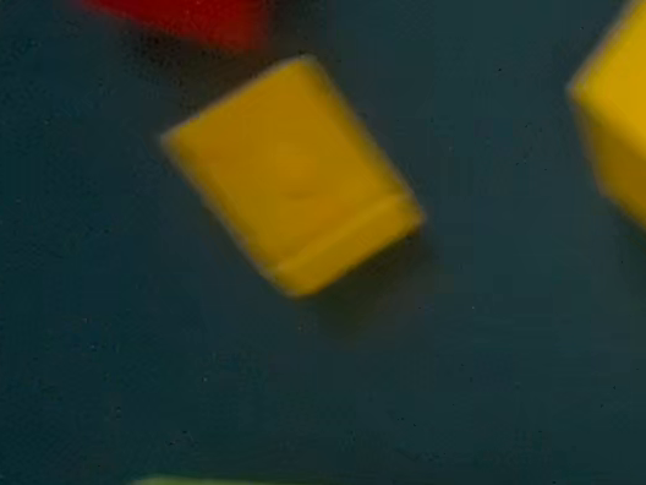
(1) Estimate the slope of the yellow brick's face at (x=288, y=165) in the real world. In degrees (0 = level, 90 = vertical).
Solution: 2°.
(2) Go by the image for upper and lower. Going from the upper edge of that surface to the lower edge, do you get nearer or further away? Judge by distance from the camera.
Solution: Nearer.
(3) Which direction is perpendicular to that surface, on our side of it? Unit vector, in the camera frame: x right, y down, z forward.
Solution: x=-0.35, y=-0.41, z=-0.84
